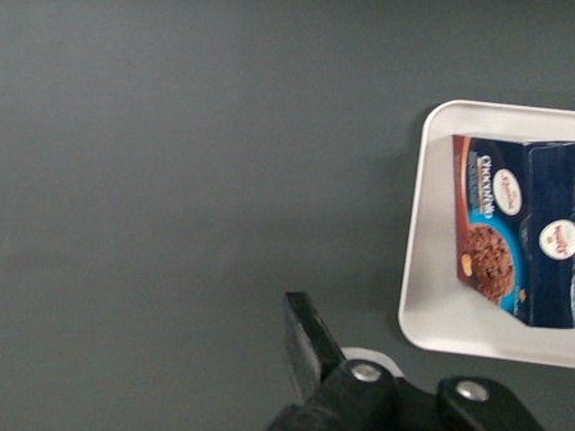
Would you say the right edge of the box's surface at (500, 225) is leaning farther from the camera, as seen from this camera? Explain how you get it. Normal (right, down, forward): x=-0.99, y=0.04, z=-0.15
Result: No.
